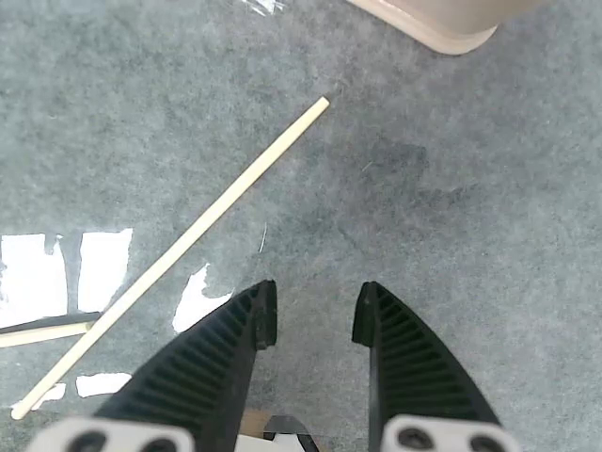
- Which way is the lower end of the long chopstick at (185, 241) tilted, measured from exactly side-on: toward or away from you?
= Away
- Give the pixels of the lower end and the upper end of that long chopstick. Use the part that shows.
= (13, 417) and (326, 98)
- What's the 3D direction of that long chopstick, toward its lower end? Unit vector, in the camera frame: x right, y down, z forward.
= (-0.71, 0.70, 0.09)
